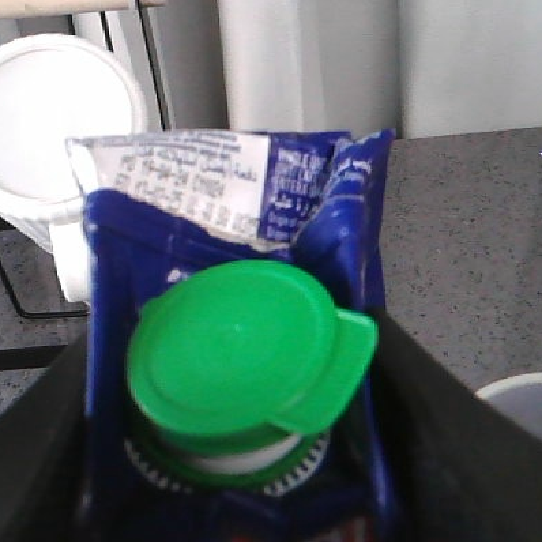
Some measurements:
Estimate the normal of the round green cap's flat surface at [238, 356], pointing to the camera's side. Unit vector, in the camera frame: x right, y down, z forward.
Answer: [-0.09, -0.65, -0.75]
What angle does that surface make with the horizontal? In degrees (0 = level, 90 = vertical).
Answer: 9 deg
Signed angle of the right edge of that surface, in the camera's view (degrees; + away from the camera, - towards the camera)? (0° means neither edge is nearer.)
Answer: -9
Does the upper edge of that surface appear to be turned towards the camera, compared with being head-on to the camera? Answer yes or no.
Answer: no
